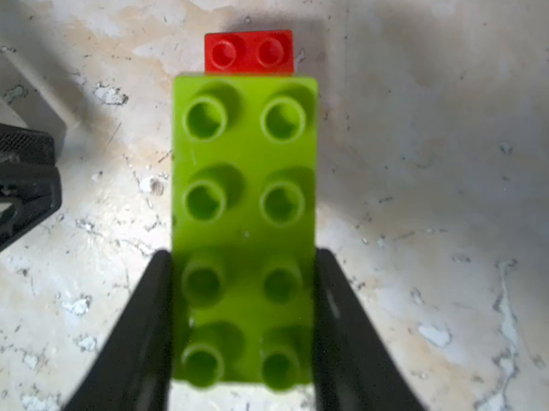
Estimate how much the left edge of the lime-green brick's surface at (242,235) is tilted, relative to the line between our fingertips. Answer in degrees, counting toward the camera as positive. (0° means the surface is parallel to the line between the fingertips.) 0
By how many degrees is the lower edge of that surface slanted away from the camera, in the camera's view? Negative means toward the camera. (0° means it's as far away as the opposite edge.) 20
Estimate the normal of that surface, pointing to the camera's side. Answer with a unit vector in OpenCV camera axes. [0.09, 0.29, -0.95]
